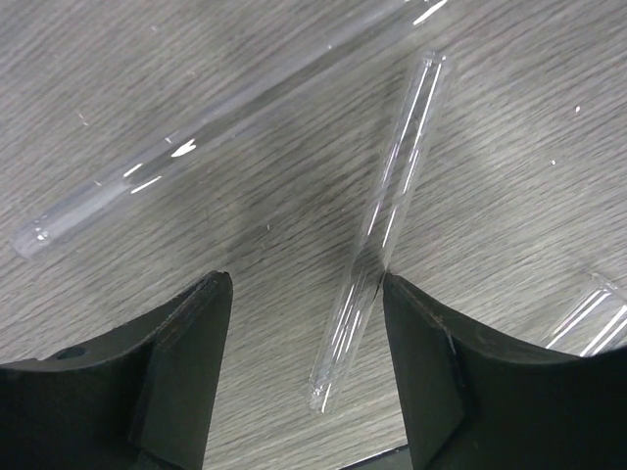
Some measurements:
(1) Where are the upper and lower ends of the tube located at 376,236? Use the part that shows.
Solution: 438,53 and 317,411
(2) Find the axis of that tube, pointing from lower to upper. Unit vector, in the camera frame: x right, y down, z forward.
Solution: x=0.25, y=-0.91, z=-0.33
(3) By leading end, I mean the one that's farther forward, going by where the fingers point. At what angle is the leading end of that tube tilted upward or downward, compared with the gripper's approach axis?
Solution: 60 deg up.
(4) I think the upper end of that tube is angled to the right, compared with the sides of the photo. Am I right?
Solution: Yep.
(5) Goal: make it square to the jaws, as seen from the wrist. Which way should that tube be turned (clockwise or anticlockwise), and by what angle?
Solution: Turn it 17 deg anticlockwise.
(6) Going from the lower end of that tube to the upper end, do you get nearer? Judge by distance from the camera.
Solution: Yep.
